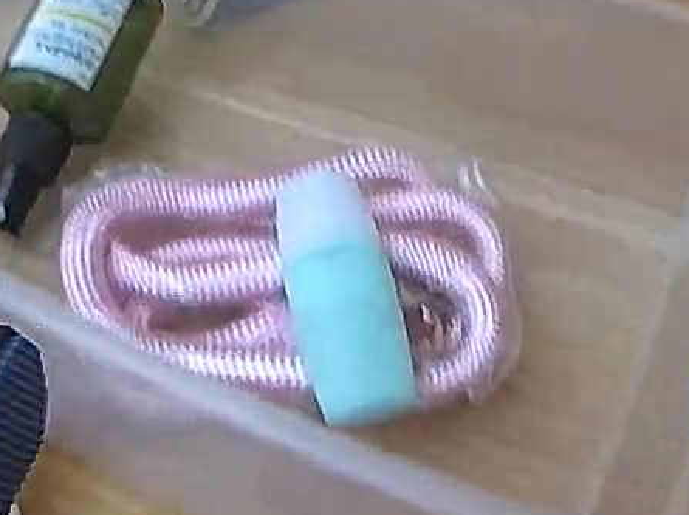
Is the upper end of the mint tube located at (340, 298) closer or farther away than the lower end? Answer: Farther away.
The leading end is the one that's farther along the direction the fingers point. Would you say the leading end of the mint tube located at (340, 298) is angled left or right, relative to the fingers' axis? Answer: Left.
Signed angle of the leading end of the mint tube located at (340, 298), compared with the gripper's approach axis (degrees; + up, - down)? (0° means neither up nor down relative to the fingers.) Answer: 26
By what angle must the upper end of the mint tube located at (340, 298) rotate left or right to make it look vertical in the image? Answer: Turn it 13° right.
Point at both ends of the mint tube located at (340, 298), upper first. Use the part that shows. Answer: (310, 171) and (370, 424)
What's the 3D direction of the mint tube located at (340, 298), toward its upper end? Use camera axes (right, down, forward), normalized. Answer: (-0.18, -0.76, 0.62)
